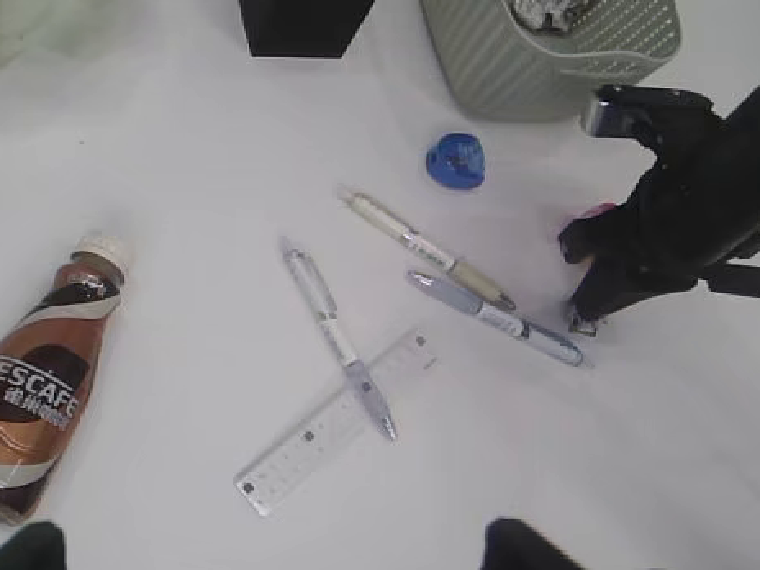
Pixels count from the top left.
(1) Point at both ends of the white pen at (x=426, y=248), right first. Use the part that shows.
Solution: (x=515, y=307) and (x=338, y=189)
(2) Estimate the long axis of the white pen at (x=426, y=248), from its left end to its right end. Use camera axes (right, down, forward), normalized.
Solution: [0.82, 0.55, 0.15]
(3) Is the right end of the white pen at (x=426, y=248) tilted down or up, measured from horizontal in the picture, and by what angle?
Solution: Down by 34 deg
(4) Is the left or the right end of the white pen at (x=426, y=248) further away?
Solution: The right end
